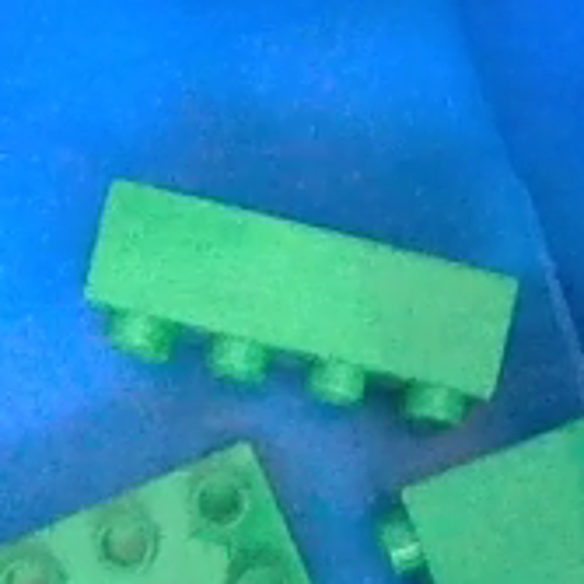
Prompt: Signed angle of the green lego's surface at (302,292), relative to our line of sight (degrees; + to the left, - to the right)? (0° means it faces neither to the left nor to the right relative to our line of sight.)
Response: 0

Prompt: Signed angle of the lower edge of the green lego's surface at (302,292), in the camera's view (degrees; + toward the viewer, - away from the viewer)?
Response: 9

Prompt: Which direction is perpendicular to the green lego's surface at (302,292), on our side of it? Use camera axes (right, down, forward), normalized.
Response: [0.00, -0.16, -0.99]

